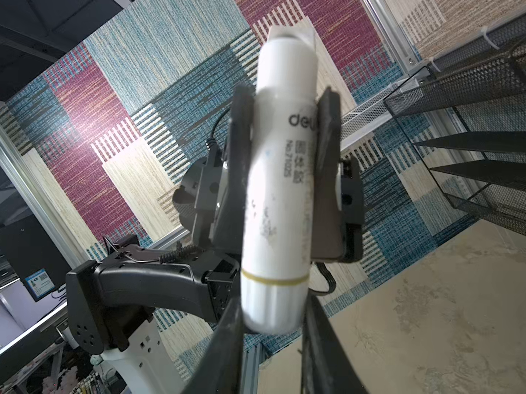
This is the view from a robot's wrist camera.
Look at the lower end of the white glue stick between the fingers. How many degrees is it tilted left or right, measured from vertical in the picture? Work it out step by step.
Ends: lower (271, 334); upper (291, 26)
Result: left by 4 degrees
